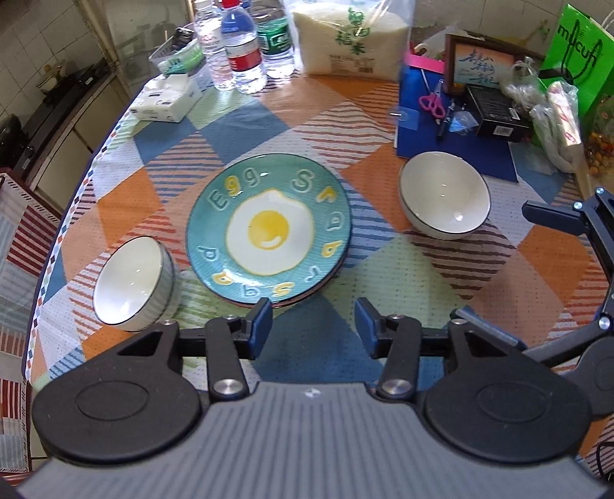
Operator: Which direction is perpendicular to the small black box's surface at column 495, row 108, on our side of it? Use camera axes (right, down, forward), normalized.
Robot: [-0.12, -0.34, -0.93]
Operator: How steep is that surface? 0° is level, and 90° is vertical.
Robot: 2°.
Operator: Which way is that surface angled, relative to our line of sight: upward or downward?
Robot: Upward.
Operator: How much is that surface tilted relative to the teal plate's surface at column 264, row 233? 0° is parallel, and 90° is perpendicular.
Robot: 3°.
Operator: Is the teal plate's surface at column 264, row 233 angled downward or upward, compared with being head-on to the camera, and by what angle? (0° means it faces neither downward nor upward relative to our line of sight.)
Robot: 27° upward.
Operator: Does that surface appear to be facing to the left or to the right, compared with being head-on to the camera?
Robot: To the left.
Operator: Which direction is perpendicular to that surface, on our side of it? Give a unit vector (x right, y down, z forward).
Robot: [-0.10, -0.39, -0.92]
